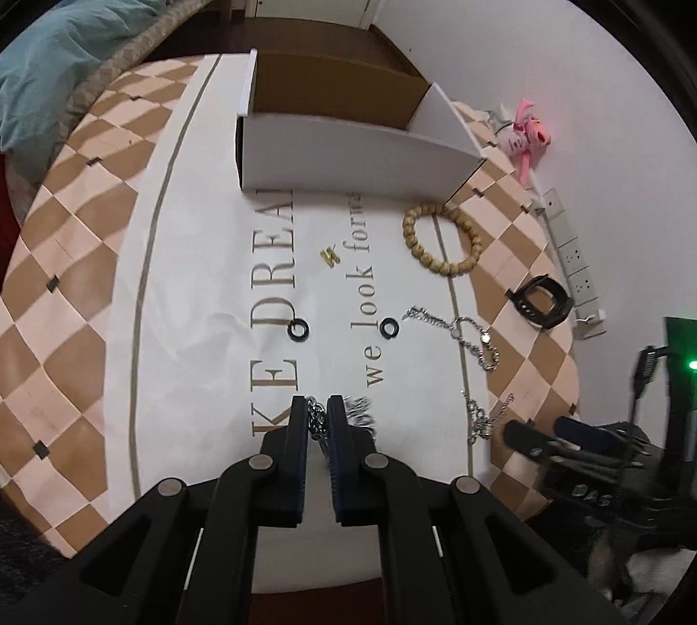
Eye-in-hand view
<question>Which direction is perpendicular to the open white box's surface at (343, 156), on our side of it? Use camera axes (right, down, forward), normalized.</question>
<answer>[0.13, 0.96, -0.26]</answer>
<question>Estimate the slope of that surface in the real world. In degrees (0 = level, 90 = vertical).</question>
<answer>89°</answer>
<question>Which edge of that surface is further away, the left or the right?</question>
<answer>the right edge</answer>
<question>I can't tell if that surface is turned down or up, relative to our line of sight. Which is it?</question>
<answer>down</answer>
